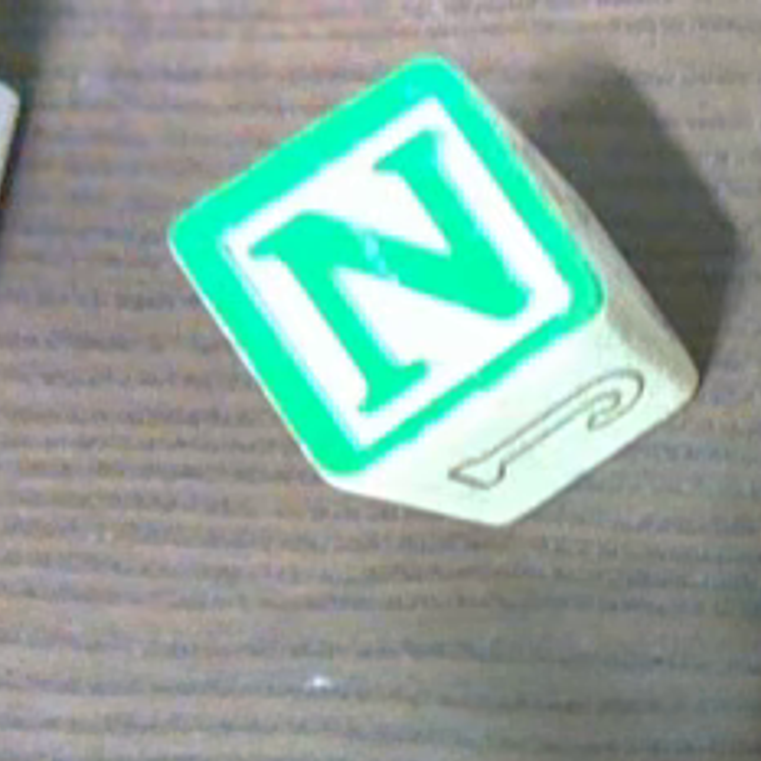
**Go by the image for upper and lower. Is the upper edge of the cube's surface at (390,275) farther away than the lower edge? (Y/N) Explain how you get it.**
Normal (right, down, forward): x=-0.49, y=-0.21, z=-0.85
Result: Y

